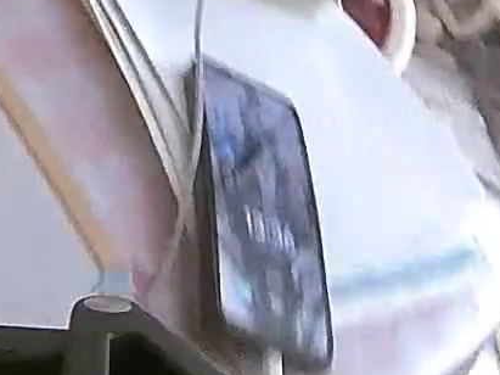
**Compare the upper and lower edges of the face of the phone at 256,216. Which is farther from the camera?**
upper

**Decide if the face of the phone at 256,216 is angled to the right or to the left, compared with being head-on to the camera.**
right

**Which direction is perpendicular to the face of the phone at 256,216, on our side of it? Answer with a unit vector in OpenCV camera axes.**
[0.60, -0.59, -0.55]

